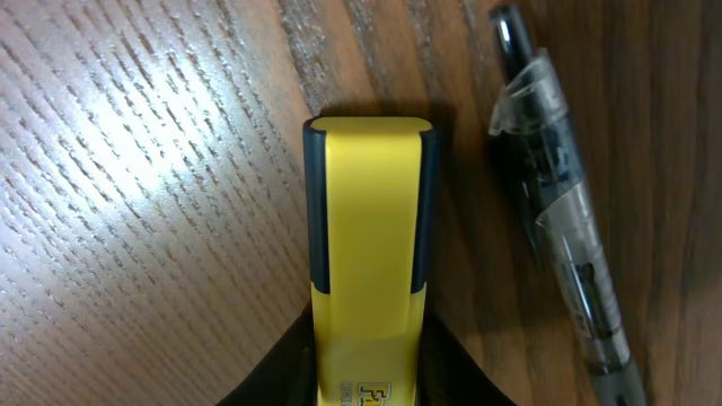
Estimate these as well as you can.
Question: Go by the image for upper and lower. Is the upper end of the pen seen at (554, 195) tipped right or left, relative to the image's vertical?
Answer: Left

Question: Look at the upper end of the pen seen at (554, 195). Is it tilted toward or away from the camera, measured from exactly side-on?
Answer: Toward

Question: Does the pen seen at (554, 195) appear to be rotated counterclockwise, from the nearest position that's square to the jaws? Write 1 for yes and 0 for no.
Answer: 1

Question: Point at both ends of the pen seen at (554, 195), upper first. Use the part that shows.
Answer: (491, 10) and (623, 405)

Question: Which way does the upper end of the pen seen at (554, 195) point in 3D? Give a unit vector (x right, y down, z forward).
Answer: x=-0.46, y=-0.81, z=-0.35

